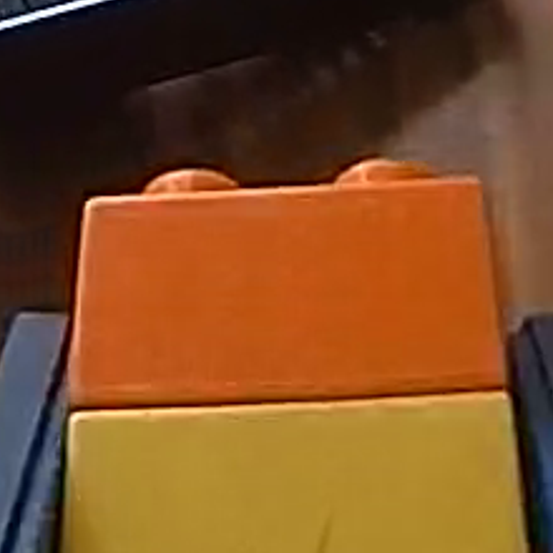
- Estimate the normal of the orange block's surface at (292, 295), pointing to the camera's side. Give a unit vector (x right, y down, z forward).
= (-0.08, -0.53, -0.85)
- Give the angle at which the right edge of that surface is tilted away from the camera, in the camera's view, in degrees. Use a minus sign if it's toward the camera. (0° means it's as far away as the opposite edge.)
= -5
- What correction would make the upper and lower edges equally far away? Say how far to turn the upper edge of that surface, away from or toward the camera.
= turn it toward the camera by 31 degrees
